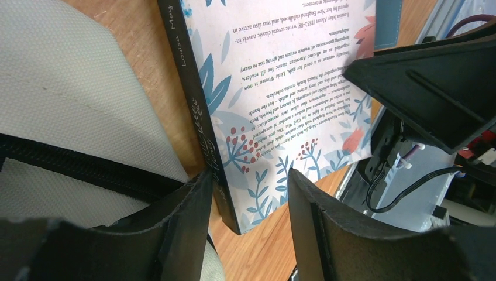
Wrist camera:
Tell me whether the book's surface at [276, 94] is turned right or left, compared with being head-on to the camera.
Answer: Right.
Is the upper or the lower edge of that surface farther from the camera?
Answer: Lower.
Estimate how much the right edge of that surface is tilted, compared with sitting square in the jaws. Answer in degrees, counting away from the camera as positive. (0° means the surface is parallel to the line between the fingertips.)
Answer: 35
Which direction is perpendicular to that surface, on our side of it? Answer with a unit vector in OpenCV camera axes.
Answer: x=0.57, y=0.26, z=-0.78
